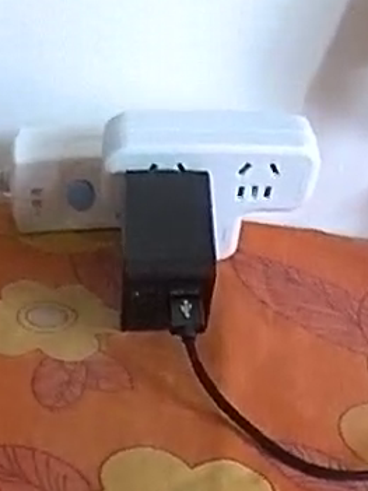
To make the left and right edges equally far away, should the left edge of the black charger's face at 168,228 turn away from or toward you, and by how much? turn it away from me by 5°
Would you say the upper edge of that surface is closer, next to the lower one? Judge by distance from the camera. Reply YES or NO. NO
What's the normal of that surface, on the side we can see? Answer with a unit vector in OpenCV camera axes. [0.07, -0.71, -0.70]
